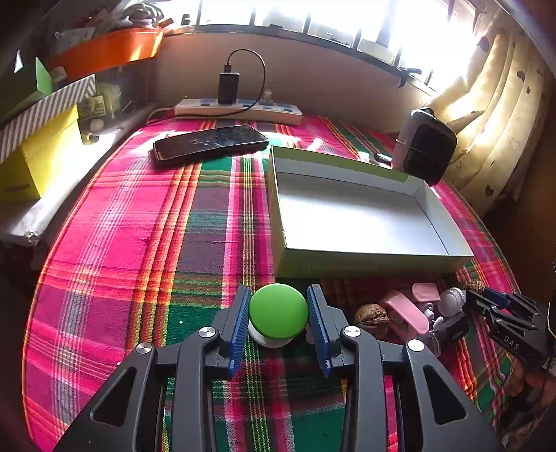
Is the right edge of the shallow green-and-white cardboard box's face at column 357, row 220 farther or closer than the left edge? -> Farther.
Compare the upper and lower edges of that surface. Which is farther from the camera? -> The upper edge.
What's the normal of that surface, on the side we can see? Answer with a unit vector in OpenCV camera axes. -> x=0.19, y=-0.66, z=-0.72
